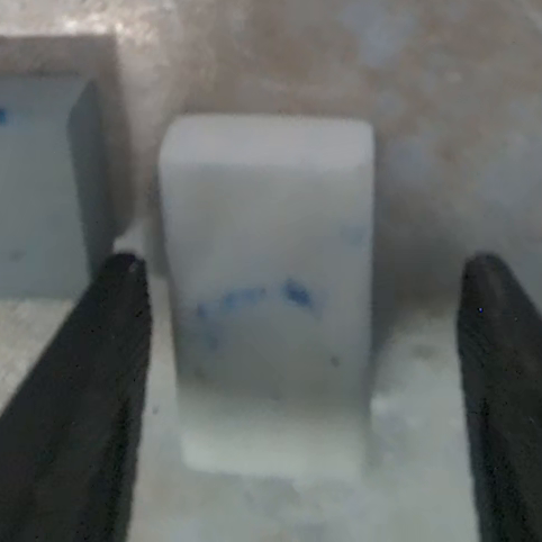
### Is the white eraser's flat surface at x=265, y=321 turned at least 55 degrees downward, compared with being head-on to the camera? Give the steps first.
Normal (right, down, forward): (-0.12, 0.66, -0.74)
Result: no

